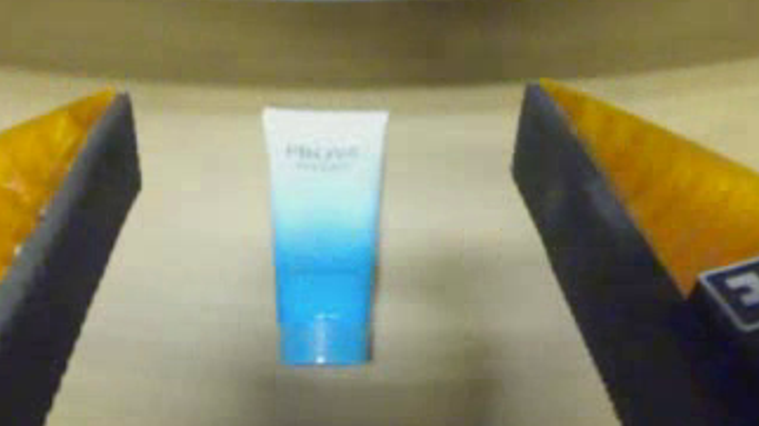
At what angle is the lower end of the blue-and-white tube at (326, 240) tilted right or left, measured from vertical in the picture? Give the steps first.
Ends: lower (323, 368); upper (329, 107)
Result: left by 1 degree

